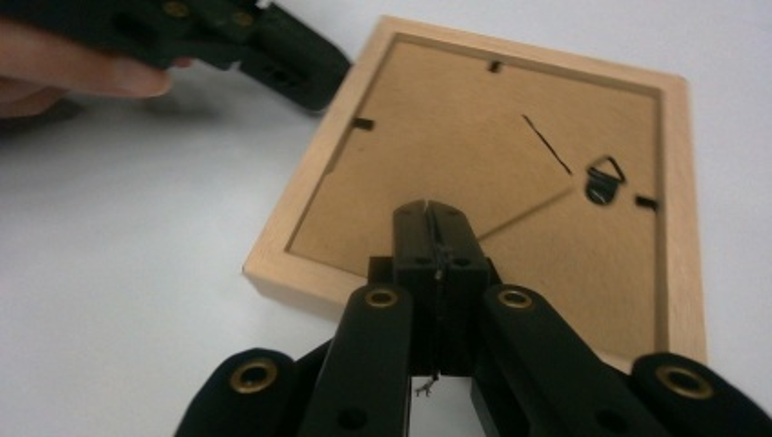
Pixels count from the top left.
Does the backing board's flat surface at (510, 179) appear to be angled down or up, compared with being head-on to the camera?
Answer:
up
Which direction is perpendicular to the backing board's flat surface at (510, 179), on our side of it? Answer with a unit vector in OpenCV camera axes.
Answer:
[0.02, -0.49, -0.87]
